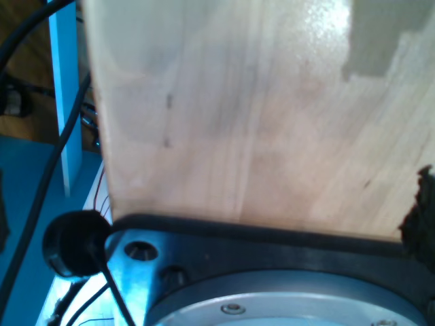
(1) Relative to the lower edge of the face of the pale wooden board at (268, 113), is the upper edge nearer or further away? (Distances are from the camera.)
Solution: nearer
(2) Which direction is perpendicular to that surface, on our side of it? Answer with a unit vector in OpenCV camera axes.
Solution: x=-0.06, y=0.67, z=-0.74
